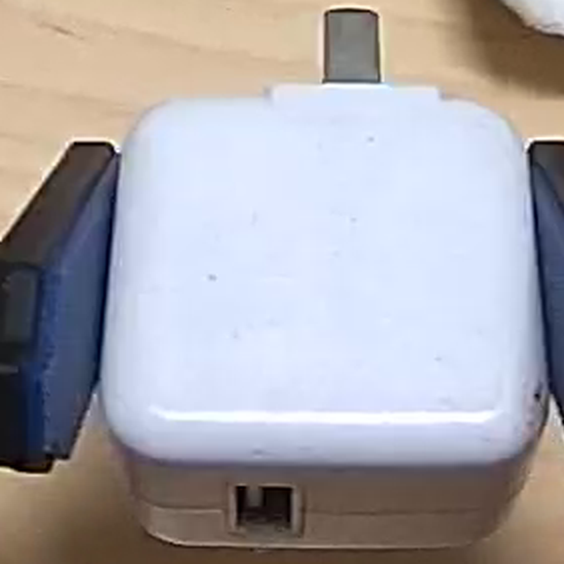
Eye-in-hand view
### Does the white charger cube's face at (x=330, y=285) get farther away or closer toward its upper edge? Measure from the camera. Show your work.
Normal (right, down, forward): [-0.06, -0.54, -0.84]
Result: Farther away

